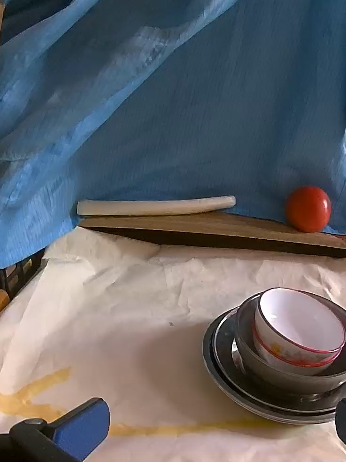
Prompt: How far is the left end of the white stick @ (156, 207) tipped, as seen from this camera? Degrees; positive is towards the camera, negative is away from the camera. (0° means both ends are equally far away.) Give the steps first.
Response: Ends: left (77, 212); right (235, 205)
Axis, right to left (right, down, forward): [-0.98, 0.04, -0.21]
Result: 10

